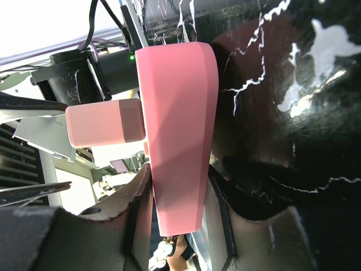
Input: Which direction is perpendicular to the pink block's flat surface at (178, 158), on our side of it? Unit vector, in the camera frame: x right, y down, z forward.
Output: (0.14, 0.65, -0.75)
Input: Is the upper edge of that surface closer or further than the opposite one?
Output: Closer
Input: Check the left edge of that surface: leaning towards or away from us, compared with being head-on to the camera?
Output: Towards us
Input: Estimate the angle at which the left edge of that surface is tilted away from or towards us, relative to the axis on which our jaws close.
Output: Towards us by 9°
